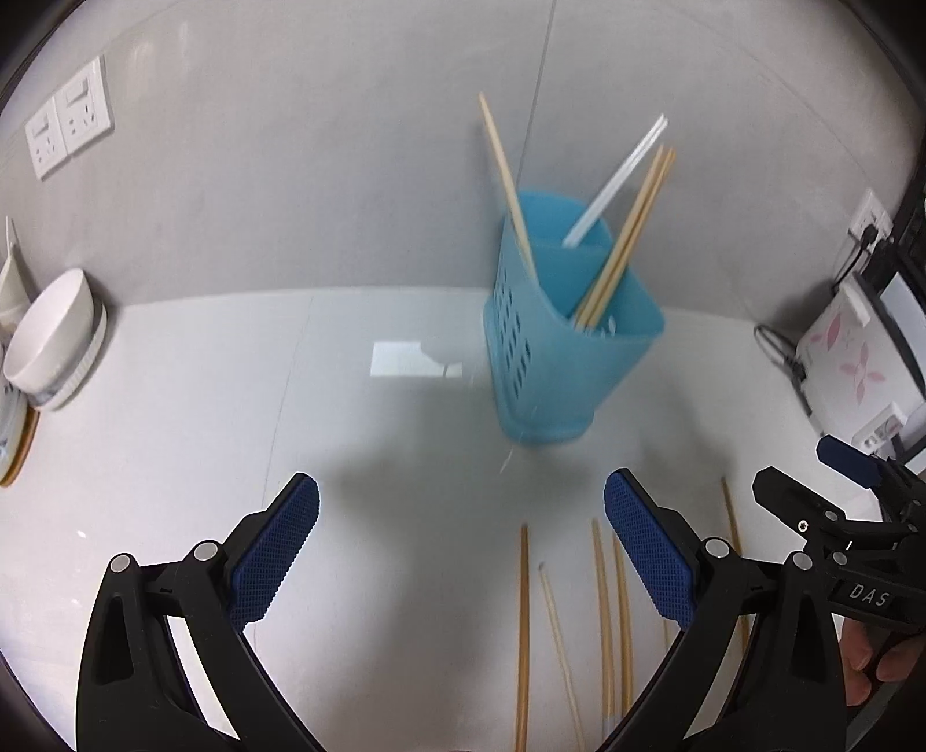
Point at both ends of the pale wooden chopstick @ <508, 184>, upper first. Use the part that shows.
<479, 93> and <532, 279>
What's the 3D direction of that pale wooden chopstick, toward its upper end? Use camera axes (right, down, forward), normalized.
[-0.21, -0.97, -0.09]
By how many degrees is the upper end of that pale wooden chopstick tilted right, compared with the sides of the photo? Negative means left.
-16
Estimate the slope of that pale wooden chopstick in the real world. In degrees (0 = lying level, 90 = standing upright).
38 degrees
